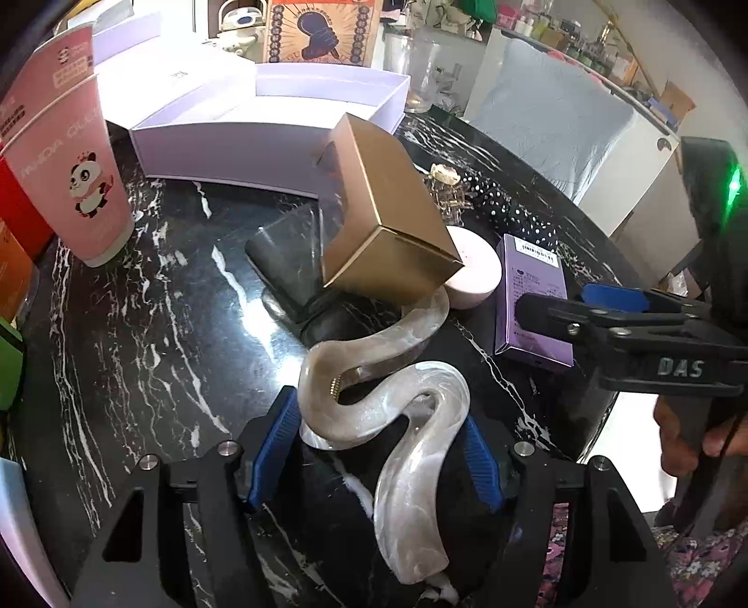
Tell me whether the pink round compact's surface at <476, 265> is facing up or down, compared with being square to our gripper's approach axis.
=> up
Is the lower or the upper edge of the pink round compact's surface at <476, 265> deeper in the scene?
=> upper
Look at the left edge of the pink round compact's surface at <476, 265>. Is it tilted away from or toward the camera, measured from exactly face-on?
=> toward
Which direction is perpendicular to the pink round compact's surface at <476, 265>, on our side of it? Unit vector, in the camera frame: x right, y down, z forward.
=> x=0.18, y=-0.49, z=-0.85
